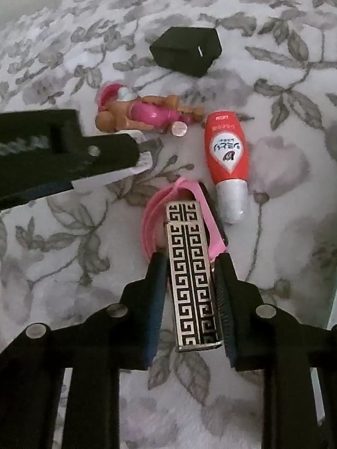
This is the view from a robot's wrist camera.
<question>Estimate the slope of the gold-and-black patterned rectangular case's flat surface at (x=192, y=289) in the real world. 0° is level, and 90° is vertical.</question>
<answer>24 degrees</answer>
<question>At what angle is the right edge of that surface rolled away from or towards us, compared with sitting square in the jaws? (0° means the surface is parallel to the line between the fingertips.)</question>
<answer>away by 3 degrees</answer>
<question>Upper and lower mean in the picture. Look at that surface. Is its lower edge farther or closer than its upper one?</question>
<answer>closer</answer>
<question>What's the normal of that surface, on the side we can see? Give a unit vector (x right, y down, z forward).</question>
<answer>x=-0.01, y=-0.50, z=-0.86</answer>
